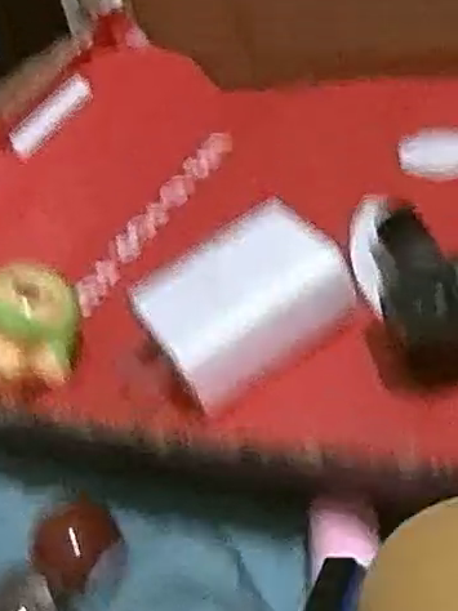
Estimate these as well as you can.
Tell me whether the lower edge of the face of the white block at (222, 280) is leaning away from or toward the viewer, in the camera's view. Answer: Toward the viewer.
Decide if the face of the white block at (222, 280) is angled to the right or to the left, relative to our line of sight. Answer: To the left.
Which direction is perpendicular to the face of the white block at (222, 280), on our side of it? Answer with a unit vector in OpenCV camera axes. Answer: x=-0.33, y=-0.71, z=-0.63
